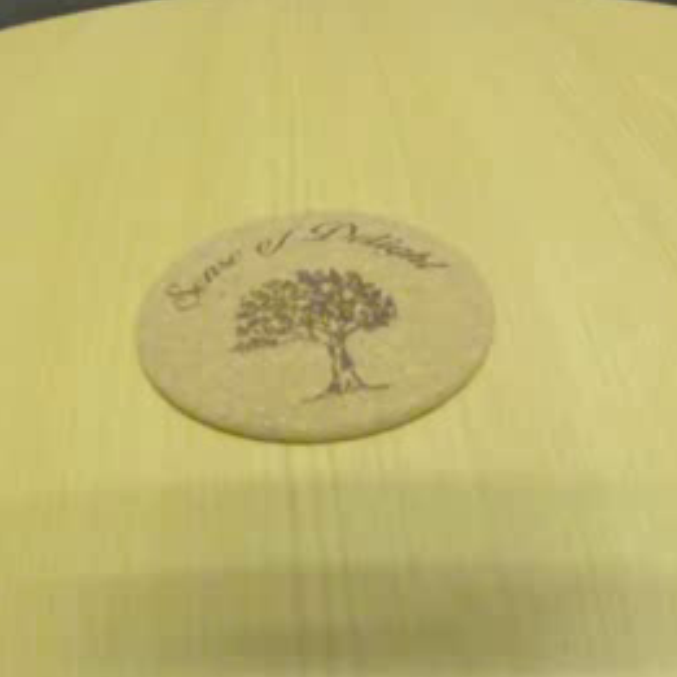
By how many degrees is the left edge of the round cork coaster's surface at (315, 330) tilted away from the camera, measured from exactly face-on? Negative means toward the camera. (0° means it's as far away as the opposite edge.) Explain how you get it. Normal (right, down, forward): (-0.03, -0.71, -0.70)
Result: 5
